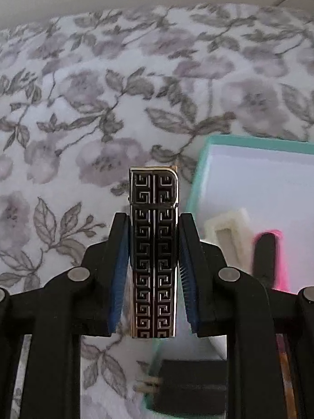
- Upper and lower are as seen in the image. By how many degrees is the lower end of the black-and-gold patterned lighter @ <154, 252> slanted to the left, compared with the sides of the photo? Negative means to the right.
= -2
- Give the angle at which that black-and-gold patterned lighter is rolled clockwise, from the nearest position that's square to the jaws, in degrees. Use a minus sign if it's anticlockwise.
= -2
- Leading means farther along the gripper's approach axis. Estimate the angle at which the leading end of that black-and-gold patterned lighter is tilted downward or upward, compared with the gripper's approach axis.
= Up by 65°.
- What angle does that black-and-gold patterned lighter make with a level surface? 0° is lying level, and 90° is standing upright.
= 21°.
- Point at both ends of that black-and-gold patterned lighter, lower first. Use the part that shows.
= <157, 338> and <151, 166>
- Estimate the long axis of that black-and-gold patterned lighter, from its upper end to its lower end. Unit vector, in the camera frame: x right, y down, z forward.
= (0.04, 1.00, 0.04)
